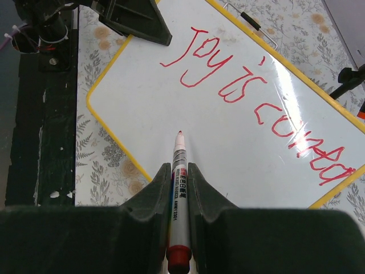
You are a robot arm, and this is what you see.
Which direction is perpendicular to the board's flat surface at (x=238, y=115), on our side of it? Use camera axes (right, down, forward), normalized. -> (-0.30, -0.04, -0.95)
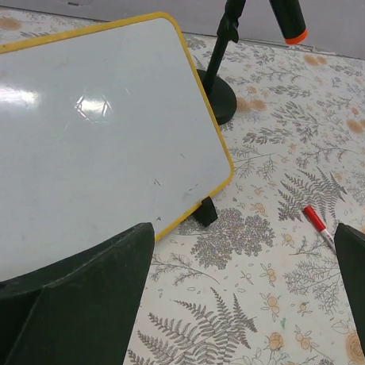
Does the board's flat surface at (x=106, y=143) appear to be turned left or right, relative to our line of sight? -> right
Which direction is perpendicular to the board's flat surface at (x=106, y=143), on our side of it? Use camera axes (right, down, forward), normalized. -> (0.59, 0.00, -0.81)
